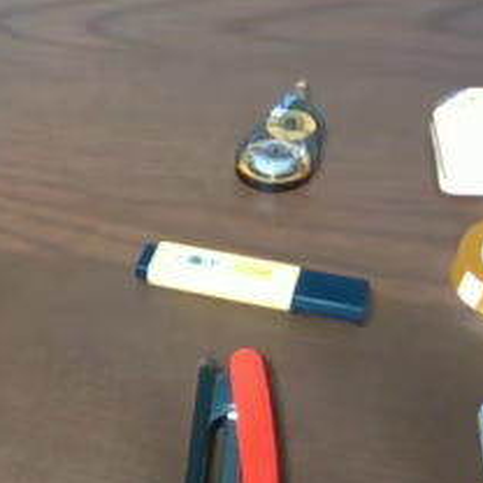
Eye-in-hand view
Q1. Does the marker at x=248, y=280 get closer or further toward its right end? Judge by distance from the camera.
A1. closer

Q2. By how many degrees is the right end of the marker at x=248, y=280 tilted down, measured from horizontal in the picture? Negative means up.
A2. 10

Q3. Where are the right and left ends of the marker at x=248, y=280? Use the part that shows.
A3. x=369, y=301 and x=137, y=261

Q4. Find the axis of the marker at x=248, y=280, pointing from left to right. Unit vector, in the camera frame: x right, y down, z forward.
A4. x=0.97, y=0.17, z=-0.17

